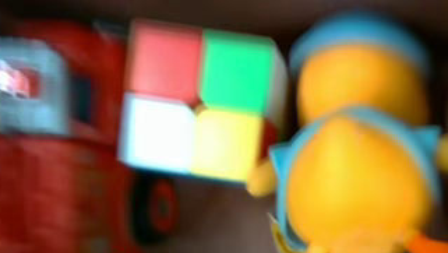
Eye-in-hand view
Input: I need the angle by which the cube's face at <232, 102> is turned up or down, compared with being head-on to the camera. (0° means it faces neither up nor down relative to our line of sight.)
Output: 11° up
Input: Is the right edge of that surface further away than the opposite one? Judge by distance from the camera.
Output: no
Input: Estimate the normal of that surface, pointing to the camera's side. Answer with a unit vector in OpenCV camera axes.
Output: (-0.27, -0.14, -0.95)
